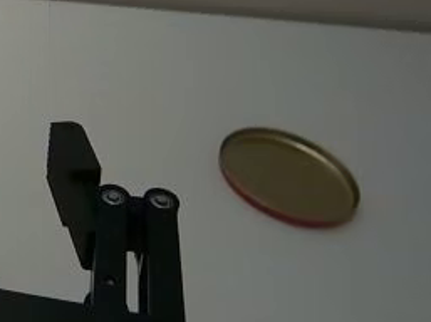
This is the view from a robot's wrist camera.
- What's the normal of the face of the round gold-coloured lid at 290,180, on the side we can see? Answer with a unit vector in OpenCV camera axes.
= (0.33, -0.61, -0.73)
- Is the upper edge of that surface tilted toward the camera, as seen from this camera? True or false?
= false
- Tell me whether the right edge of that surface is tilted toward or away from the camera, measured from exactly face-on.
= away
